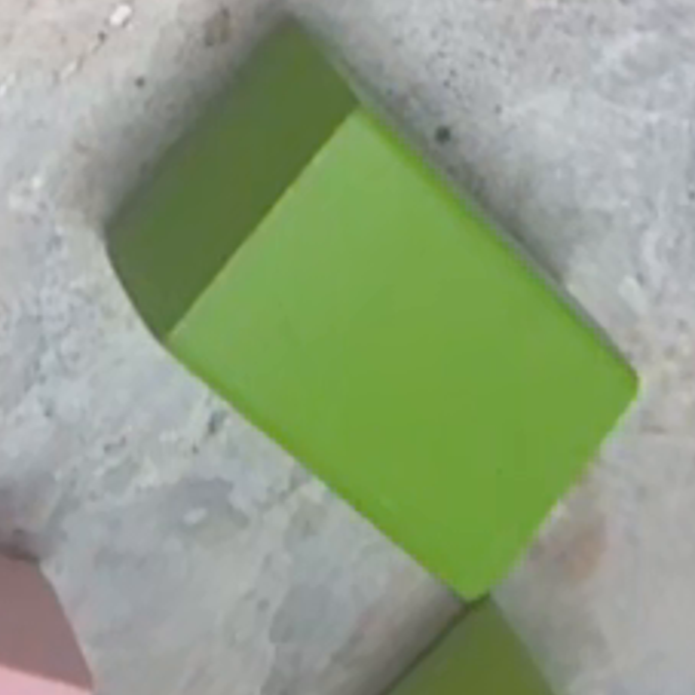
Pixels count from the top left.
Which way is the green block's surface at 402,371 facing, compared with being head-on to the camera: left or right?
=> Right
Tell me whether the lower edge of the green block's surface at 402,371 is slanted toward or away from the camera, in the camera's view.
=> Away from the camera
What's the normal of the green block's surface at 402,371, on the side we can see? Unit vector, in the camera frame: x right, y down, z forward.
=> [0.46, 0.61, -0.64]
